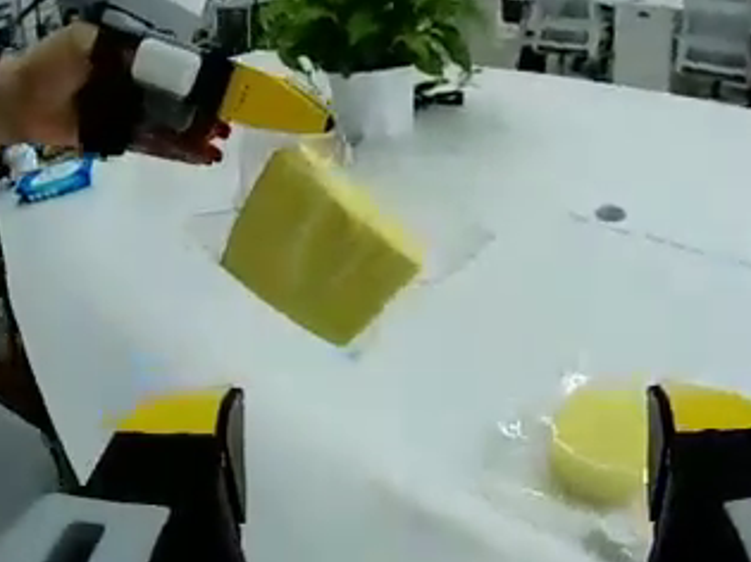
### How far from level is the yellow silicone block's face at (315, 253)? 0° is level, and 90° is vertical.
74°

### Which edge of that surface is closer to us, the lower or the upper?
the upper edge

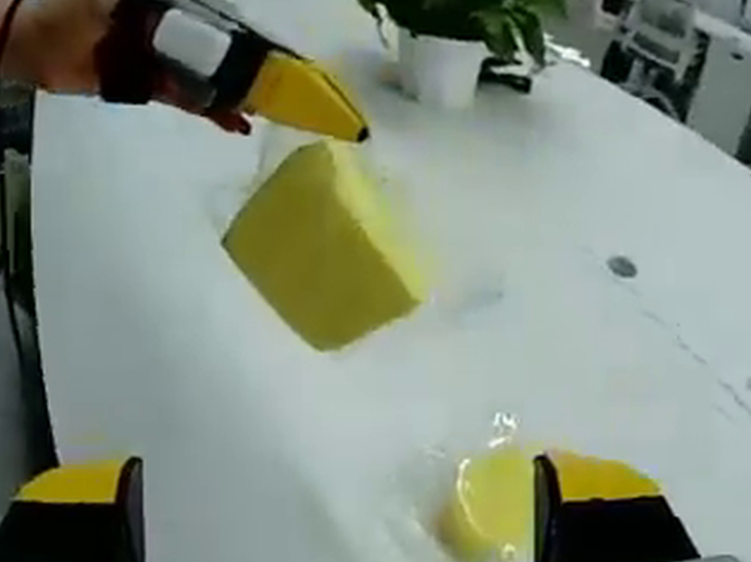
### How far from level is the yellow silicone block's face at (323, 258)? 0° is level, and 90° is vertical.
74°

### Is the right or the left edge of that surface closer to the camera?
the right edge

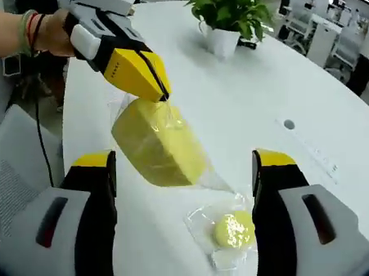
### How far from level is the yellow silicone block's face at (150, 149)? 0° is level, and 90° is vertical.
72°

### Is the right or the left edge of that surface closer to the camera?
the right edge

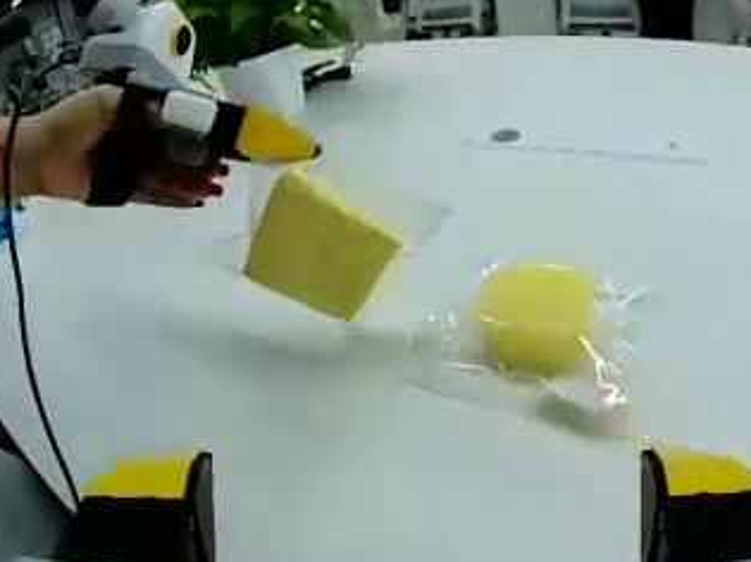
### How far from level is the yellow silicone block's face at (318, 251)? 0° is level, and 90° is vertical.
77°

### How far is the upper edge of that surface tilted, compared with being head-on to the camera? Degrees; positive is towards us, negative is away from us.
22

